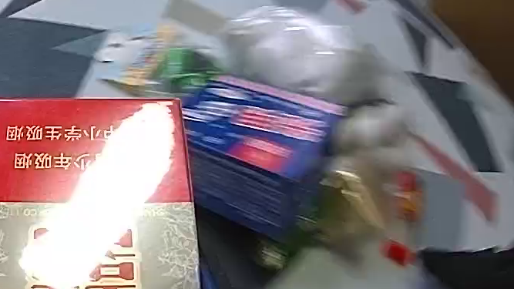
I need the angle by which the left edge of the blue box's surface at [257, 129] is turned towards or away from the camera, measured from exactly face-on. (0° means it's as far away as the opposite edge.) 7° towards the camera
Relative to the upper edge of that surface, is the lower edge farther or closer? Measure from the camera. closer
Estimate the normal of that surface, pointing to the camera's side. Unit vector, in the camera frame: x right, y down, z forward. [0.07, -0.82, -0.57]
